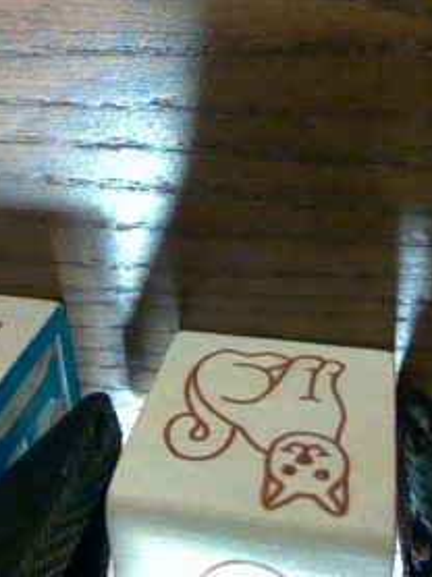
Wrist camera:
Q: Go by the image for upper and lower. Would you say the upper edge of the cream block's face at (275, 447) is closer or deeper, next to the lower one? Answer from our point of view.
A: deeper
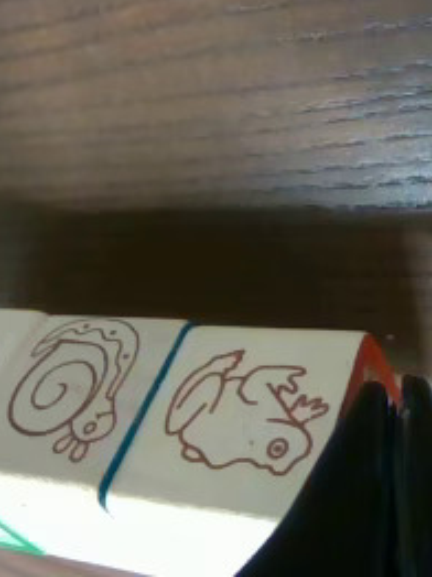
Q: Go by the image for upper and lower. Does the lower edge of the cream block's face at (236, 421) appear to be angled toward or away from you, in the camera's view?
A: toward me
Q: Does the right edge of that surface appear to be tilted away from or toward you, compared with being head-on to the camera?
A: toward me
